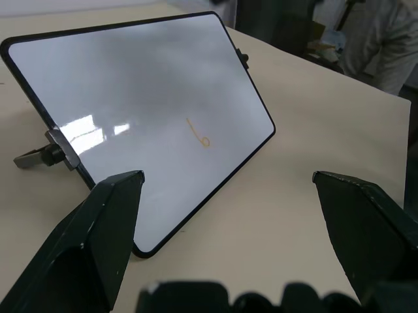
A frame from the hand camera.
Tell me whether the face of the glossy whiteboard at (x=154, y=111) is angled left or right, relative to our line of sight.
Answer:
right
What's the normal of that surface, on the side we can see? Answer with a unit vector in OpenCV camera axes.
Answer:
[0.64, -0.21, -0.74]
